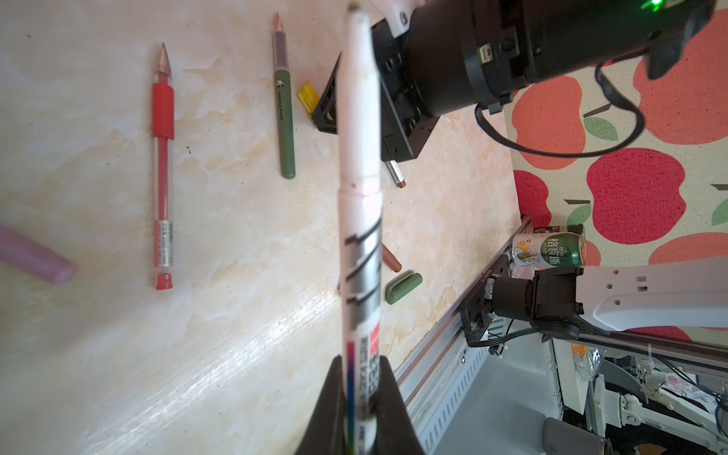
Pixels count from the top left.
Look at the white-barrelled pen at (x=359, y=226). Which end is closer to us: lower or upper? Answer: The upper end
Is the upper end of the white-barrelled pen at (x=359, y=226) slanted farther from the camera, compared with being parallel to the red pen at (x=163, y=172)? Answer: No
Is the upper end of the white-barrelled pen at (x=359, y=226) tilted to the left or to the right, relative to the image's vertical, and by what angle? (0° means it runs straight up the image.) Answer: 1° to the left
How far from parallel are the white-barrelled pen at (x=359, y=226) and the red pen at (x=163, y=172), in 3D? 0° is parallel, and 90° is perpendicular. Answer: 17°
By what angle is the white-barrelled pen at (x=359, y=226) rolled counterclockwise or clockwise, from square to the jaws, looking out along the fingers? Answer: 1° counterclockwise
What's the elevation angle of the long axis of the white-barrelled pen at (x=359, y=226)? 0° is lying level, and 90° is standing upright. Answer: 13°
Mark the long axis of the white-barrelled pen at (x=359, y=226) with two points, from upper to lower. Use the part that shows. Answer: (x=354, y=3) and (x=363, y=454)
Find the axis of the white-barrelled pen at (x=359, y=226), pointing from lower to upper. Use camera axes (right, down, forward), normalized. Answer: (-0.02, -0.96, -0.27)
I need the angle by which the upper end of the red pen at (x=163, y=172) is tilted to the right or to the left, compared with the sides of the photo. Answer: 0°
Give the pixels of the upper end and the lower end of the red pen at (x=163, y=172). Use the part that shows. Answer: (x=163, y=43) and (x=163, y=289)
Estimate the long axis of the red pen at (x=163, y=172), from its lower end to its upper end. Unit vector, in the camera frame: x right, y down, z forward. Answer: (-0.03, -1.00, 0.02)
